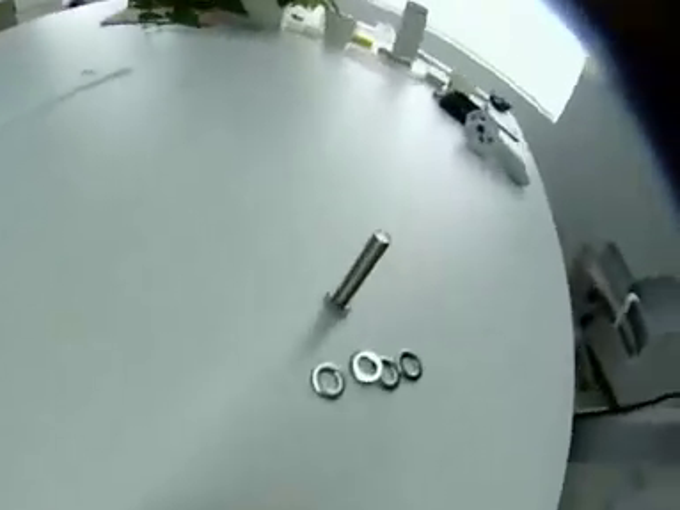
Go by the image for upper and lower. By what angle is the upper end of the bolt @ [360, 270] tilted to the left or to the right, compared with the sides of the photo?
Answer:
Right by 34 deg.
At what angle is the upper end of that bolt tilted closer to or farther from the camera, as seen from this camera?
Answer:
Closer by 44 deg.
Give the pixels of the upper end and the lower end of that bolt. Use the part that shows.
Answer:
[385, 232] and [334, 307]
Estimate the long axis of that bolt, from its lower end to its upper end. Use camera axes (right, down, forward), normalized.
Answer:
x=0.38, y=-0.62, z=-0.68
